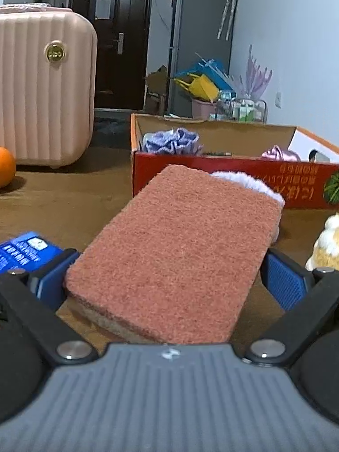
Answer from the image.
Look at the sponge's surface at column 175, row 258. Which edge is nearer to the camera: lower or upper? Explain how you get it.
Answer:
Normal (right, down, forward): x=0.04, y=-0.70, z=-0.71
Result: The lower edge
